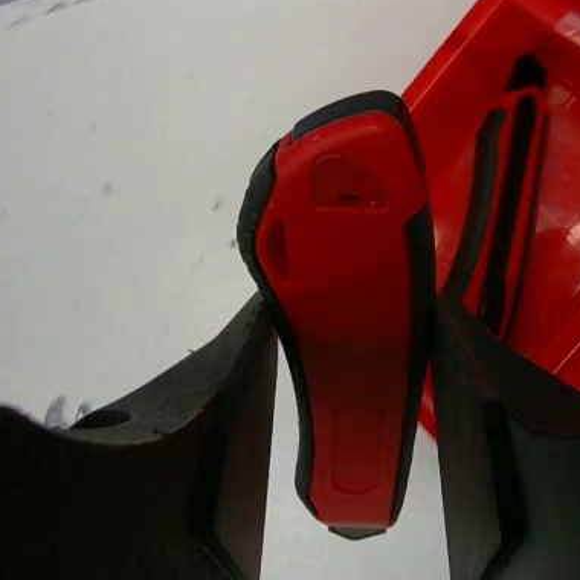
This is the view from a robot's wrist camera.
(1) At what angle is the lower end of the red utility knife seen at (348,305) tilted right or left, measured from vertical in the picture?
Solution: right by 3 deg
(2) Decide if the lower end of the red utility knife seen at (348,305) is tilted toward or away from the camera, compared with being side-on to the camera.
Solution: away
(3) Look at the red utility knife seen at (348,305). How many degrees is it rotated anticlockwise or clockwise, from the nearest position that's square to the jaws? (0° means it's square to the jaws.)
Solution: anticlockwise by 1 deg
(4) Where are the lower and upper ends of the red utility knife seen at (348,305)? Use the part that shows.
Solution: (360,538) and (337,93)
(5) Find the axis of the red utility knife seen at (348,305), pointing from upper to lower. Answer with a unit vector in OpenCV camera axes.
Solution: x=0.10, y=0.72, z=0.69
